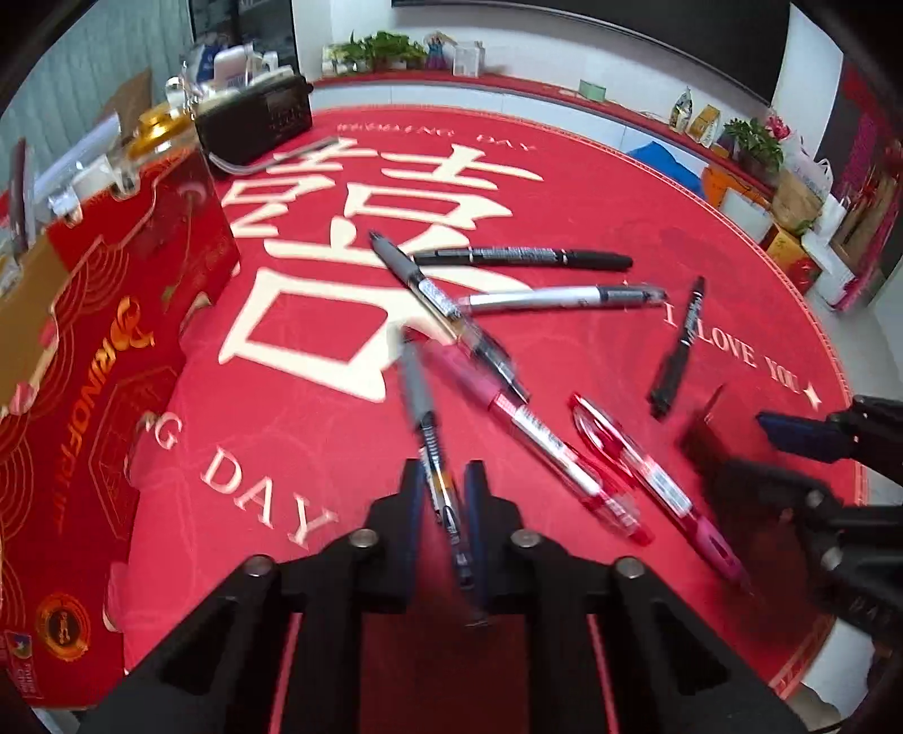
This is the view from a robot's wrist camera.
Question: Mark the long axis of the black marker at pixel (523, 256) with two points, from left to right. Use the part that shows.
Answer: (413, 257) and (632, 265)

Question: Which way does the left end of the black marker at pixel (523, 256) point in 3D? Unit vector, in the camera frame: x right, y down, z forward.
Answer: x=-1.00, y=0.04, z=-0.07

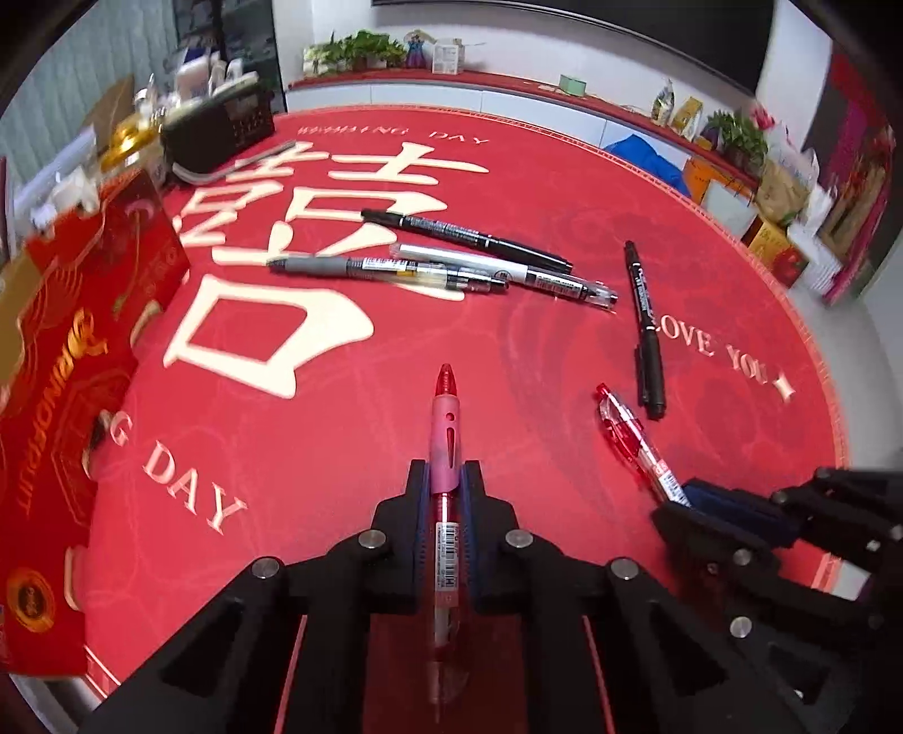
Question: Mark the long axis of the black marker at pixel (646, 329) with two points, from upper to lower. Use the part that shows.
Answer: (629, 240) and (654, 420)

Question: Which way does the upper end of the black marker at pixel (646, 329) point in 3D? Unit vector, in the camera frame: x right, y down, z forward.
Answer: x=0.24, y=-0.81, z=0.53

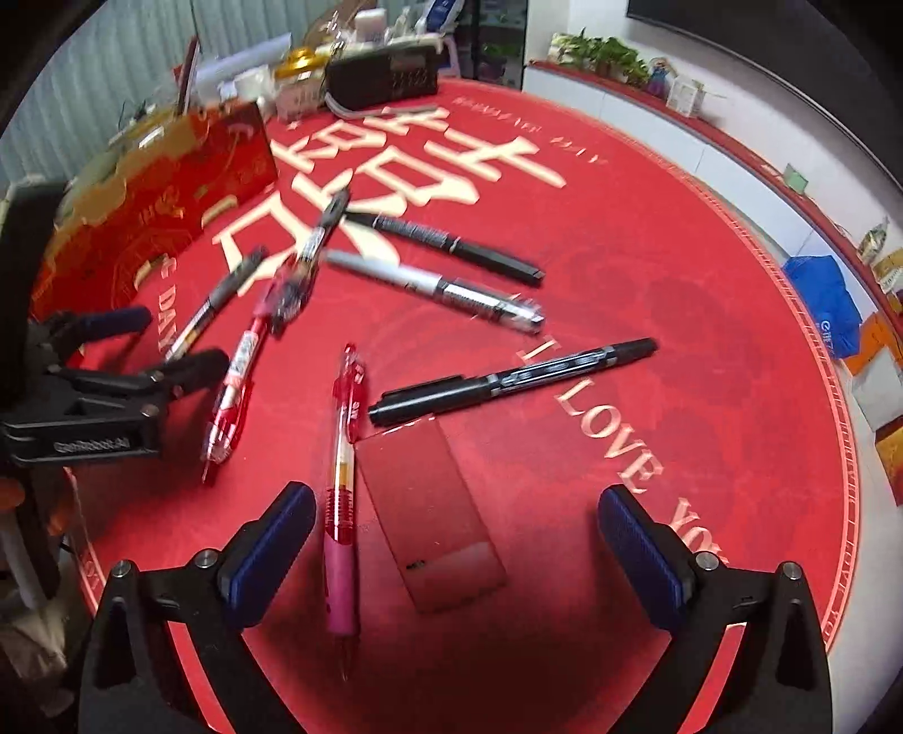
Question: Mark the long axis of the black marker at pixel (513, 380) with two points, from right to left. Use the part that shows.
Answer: (657, 344) and (367, 416)

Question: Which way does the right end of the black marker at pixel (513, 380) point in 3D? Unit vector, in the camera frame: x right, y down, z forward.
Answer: x=0.97, y=-0.23, z=0.12

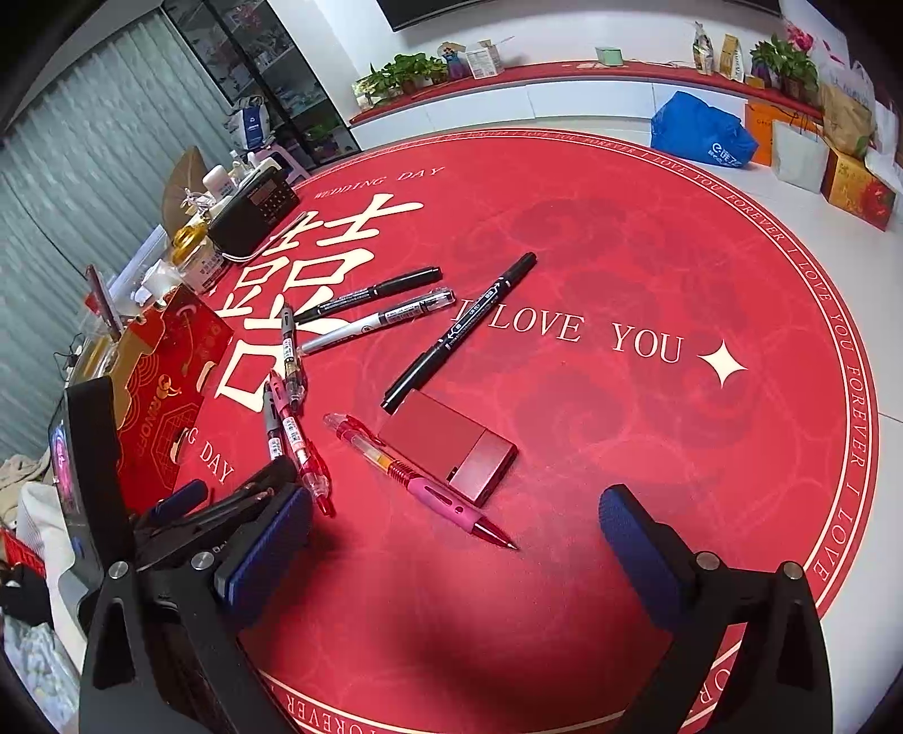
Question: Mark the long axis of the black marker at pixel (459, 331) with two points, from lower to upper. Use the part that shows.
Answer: (384, 410) and (535, 254)

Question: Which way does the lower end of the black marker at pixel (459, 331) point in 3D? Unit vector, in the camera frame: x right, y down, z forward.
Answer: x=-0.67, y=0.72, z=-0.19

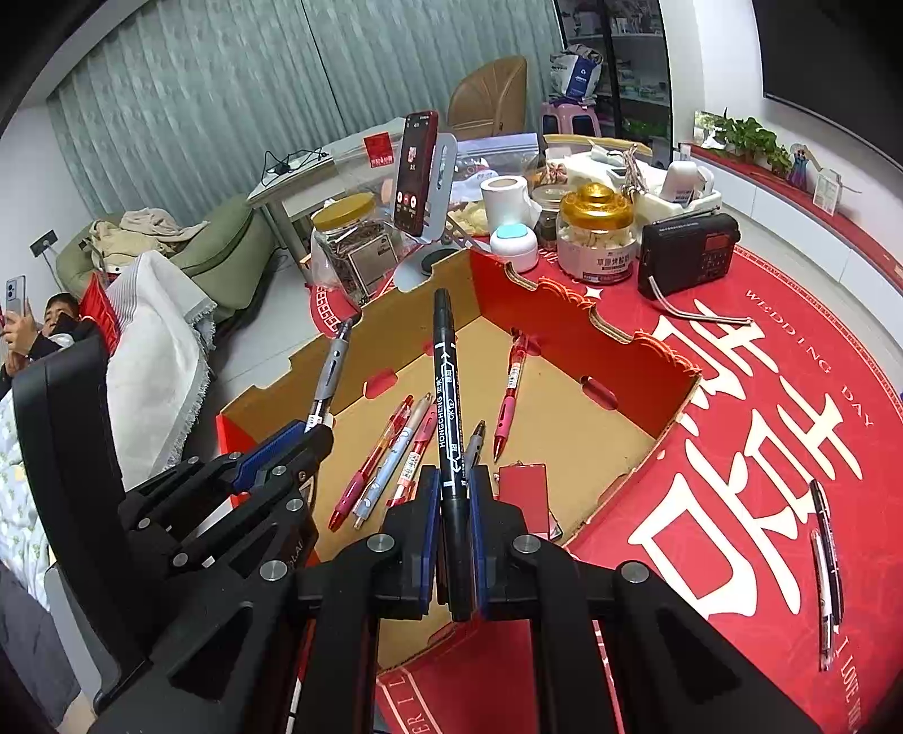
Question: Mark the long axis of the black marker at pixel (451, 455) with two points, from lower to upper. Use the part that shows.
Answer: (462, 621) and (441, 288)

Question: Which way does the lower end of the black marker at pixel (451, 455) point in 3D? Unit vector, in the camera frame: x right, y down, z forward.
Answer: x=0.05, y=0.78, z=-0.62

